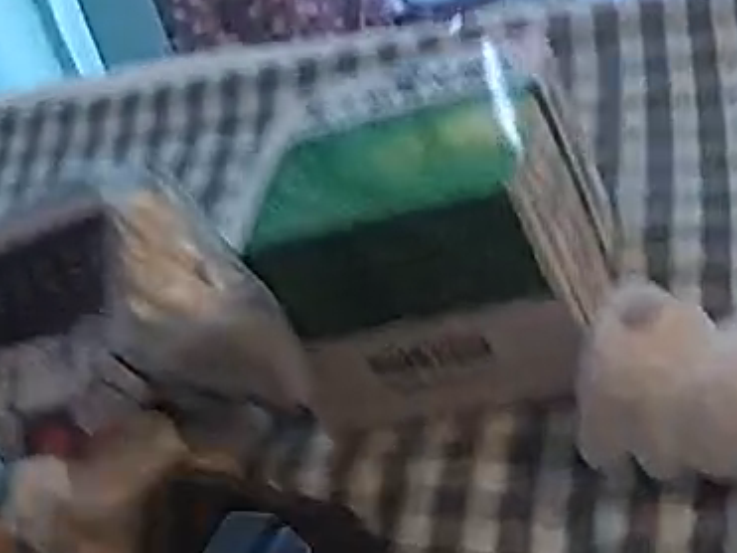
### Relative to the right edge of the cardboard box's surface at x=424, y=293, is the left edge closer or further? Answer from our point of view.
further

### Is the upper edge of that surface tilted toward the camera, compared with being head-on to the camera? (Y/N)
Y

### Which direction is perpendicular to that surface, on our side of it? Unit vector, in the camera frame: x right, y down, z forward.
[-0.18, 0.61, -0.77]

